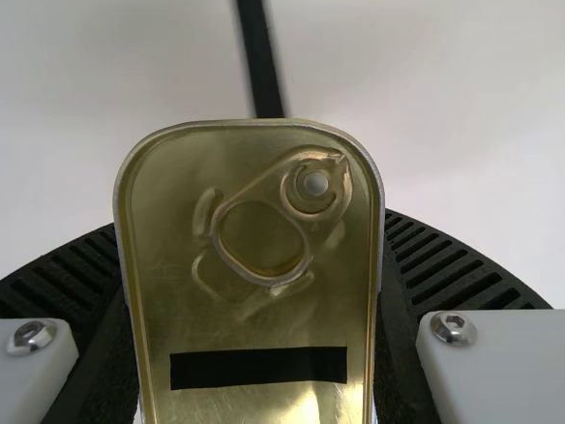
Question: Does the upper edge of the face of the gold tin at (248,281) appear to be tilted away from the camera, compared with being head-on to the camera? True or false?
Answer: false

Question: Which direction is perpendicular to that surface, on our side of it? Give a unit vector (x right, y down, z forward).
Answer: (0.01, 0.22, -0.98)

